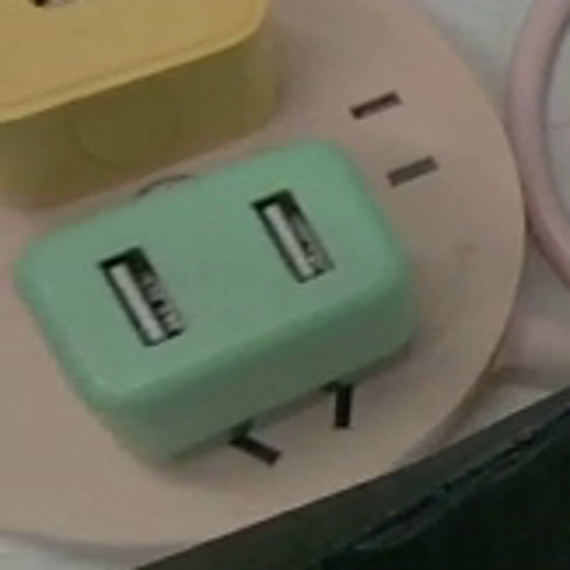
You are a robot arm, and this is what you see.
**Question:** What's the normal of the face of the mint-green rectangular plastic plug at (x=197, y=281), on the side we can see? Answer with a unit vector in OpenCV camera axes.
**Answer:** x=-0.07, y=-0.22, z=-0.97

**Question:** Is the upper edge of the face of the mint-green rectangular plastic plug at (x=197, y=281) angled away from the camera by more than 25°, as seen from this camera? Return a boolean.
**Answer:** false

